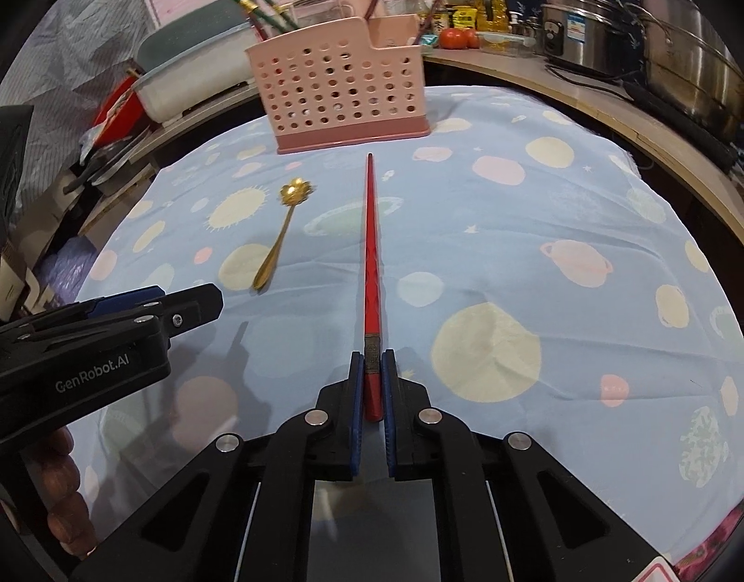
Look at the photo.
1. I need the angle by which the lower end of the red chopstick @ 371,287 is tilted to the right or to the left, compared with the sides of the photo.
to the right by 1°
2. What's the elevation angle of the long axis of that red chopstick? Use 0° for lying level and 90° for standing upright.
2°
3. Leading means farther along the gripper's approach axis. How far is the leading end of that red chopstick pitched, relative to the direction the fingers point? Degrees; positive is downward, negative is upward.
-35
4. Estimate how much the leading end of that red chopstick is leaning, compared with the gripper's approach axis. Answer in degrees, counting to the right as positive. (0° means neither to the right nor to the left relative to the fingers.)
-1
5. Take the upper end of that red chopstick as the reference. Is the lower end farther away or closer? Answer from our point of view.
closer
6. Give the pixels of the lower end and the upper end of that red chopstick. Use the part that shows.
373,421 and 370,153
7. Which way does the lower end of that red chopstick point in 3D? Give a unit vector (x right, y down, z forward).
[0.01, 0.77, -0.64]
